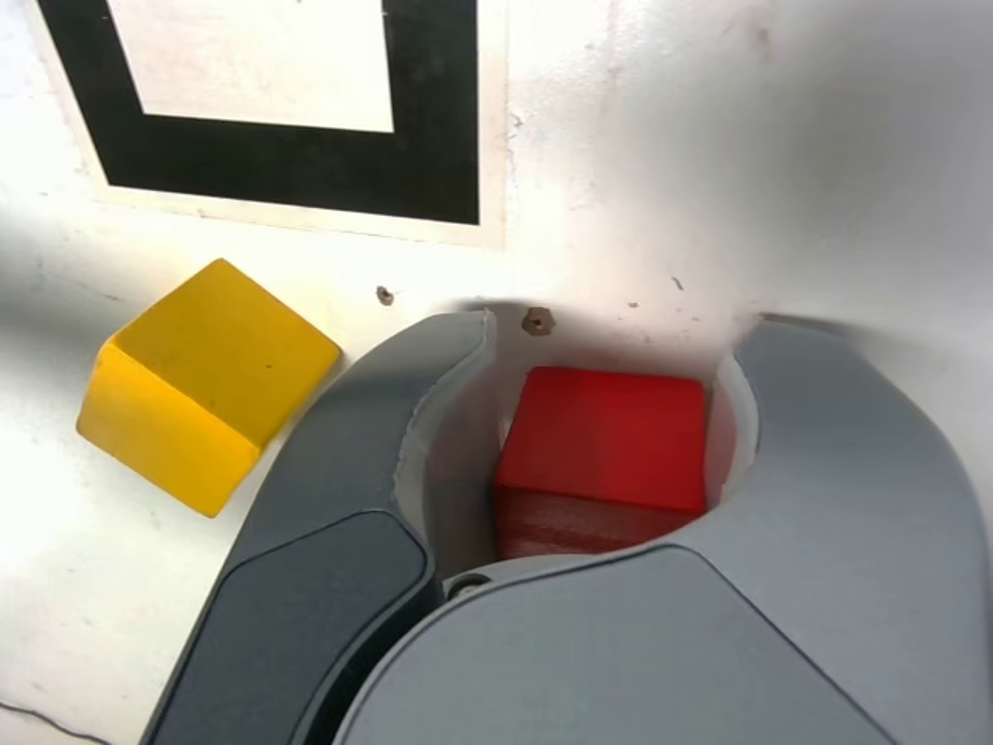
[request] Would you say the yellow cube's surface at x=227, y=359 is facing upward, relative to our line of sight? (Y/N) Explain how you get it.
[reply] Normal (right, down, forward): (0.59, -0.53, -0.61)
Result: Y
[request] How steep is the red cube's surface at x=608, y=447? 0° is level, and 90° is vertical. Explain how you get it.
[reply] Normal (right, down, forward): (-0.07, -0.79, -0.60)
Up: (-0.26, 0.58, -0.77)
Result: 89 degrees.
